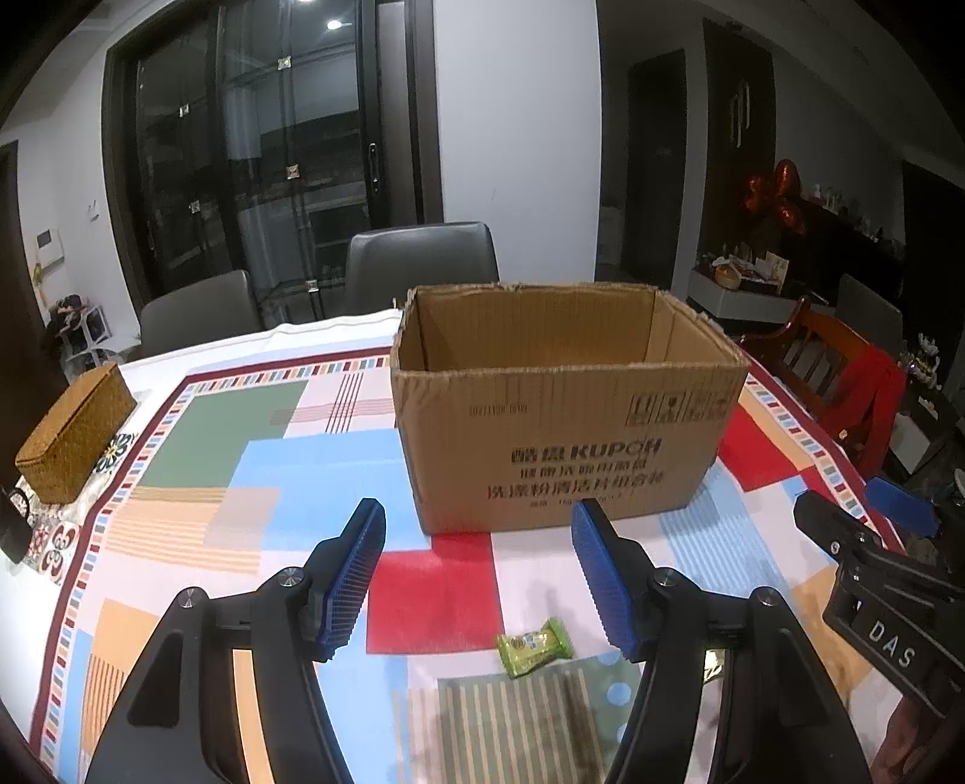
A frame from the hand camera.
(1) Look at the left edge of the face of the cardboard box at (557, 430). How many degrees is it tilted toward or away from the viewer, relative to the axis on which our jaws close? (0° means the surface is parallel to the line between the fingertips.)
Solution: 2 degrees toward.
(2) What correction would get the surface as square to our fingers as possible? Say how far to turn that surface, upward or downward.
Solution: Turn it 22 degrees up.
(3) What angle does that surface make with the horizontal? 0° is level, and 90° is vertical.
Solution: 90 degrees.
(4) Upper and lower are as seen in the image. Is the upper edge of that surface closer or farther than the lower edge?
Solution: Closer.
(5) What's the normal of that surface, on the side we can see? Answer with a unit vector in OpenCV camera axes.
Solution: (0.05, 0.57, -0.82)
